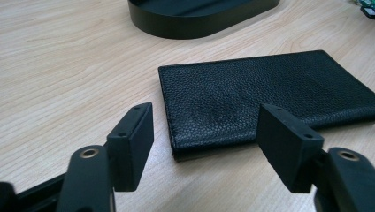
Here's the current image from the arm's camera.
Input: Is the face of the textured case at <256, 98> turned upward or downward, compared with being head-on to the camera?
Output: up
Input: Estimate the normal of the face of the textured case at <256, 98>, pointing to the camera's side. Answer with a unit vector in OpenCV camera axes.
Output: x=0.04, y=-0.64, z=-0.77
